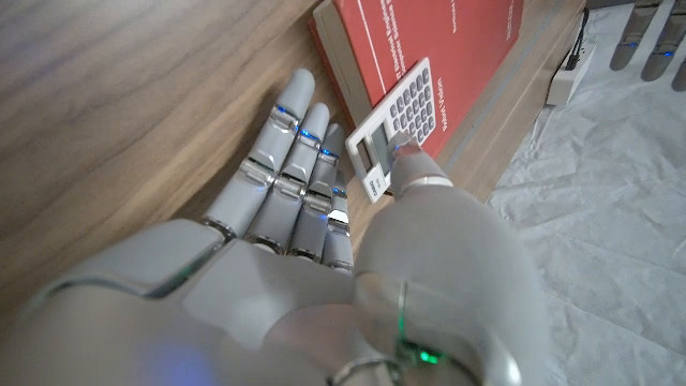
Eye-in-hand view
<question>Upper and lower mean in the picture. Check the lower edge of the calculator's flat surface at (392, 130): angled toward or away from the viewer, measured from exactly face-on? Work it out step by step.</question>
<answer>Normal (right, down, forward): x=0.67, y=0.32, z=-0.67
Result: Away from the viewer.</answer>
